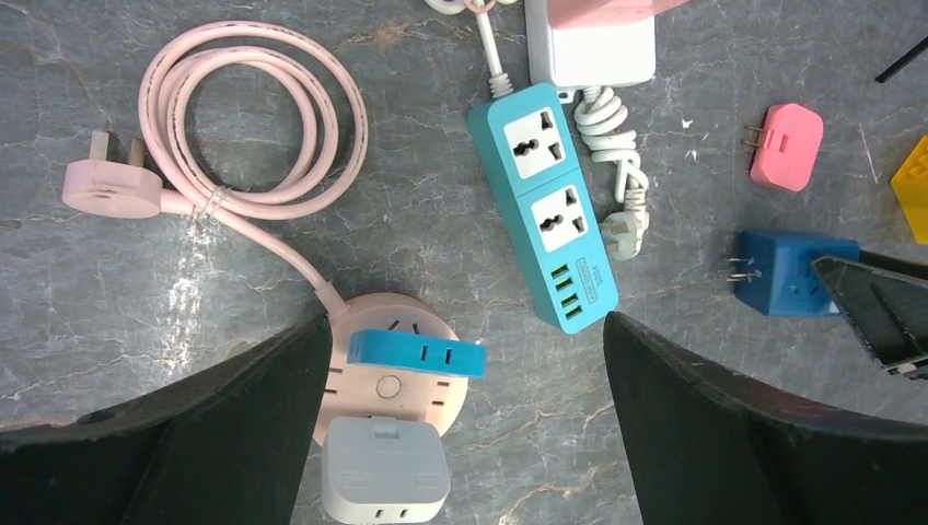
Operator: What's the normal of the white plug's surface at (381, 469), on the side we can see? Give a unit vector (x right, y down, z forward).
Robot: [0.37, -0.83, -0.41]
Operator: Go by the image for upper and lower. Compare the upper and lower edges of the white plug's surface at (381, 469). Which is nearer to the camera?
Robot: lower
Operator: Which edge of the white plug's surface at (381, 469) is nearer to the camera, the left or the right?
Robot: left
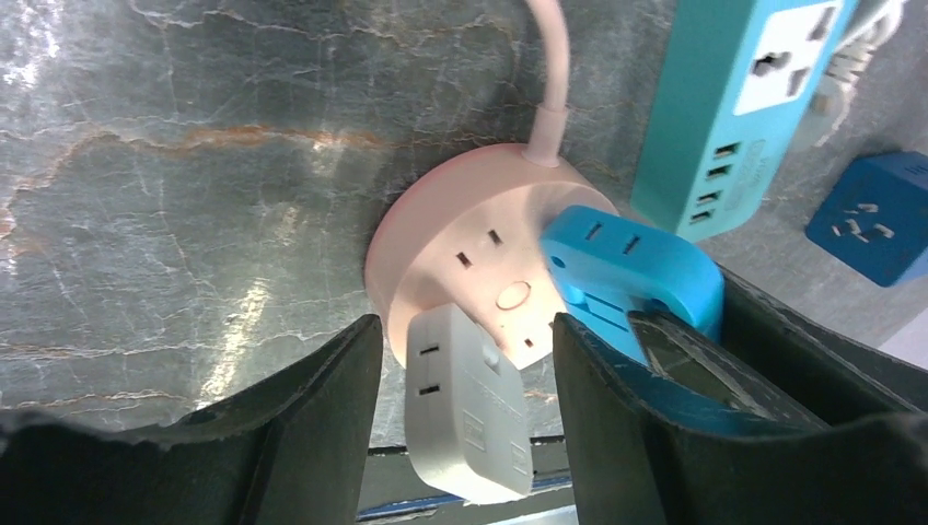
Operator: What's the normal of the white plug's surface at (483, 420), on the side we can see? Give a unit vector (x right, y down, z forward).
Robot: [0.86, -0.32, -0.40]
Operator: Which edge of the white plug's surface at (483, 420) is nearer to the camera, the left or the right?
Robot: left
